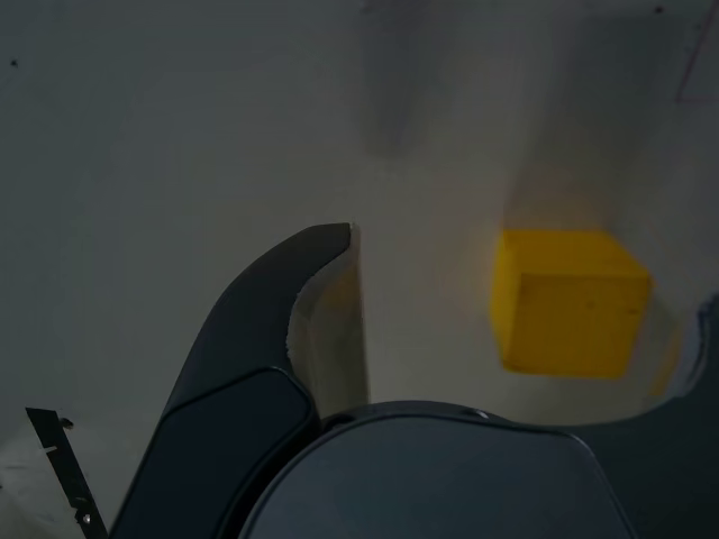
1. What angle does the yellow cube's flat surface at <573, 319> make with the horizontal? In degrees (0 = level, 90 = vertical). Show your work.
Normal (right, down, forward): (-0.13, 0.41, -0.90)
Up: (-0.12, 0.45, -0.88)
Result: 3 degrees
